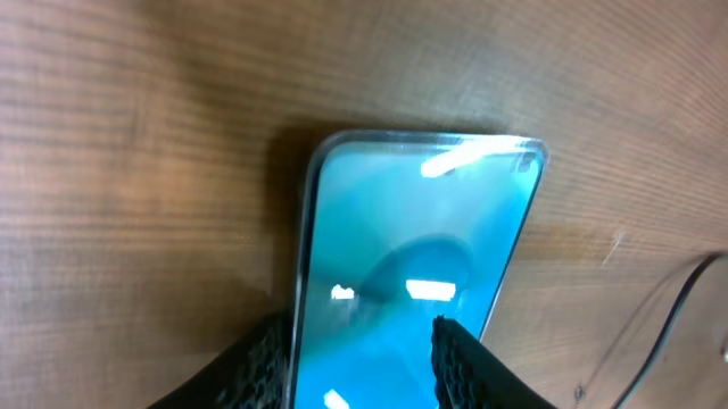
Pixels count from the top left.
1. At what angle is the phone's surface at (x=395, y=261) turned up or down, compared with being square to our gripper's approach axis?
0 degrees
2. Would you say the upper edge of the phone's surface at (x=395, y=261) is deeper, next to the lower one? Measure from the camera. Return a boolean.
False
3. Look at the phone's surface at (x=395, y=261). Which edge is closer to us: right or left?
Left
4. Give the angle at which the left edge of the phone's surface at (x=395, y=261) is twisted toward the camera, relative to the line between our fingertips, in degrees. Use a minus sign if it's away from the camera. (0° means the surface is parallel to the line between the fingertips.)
25
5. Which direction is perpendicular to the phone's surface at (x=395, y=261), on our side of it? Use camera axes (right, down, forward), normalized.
[0.41, 0.41, -0.82]
